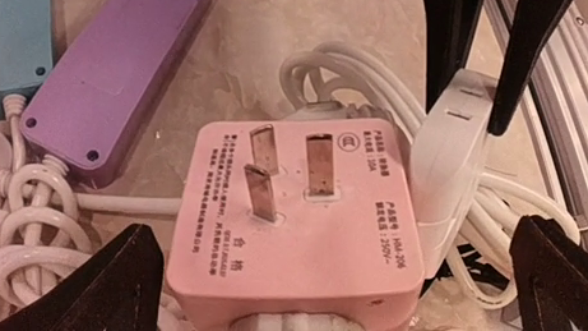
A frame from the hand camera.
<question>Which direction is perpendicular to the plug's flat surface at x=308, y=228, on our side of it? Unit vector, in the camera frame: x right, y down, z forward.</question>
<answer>x=-0.05, y=-0.65, z=-0.76</answer>
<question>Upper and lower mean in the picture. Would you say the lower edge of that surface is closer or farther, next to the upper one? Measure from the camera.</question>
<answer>closer</answer>
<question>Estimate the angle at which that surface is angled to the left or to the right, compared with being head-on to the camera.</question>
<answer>2° left</answer>
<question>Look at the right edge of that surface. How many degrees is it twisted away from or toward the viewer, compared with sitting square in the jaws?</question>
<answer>1° away</answer>
